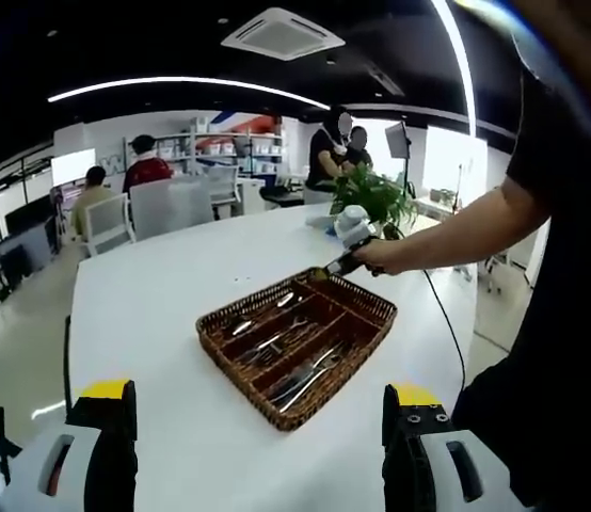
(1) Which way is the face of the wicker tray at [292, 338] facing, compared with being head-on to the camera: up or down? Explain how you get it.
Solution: Normal (right, down, forward): [0.08, -0.90, -0.43]
Result: up
